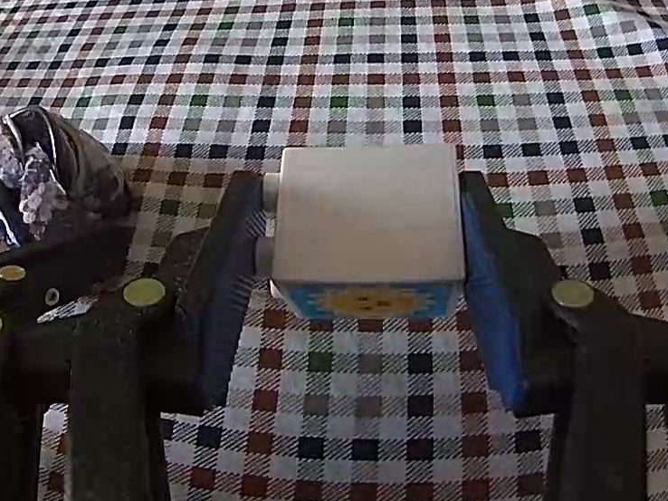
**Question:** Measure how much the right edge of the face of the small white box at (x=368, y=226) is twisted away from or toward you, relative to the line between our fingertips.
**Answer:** Toward by 5 degrees.

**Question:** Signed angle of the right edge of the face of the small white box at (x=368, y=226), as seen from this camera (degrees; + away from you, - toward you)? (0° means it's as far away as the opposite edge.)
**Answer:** -4

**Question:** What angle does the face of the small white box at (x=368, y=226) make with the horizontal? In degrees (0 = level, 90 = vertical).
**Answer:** 10 degrees.

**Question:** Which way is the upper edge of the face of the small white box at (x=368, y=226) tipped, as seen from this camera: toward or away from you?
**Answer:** Away.

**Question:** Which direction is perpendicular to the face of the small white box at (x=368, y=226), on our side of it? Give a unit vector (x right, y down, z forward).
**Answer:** (-0.12, -0.31, -0.94)

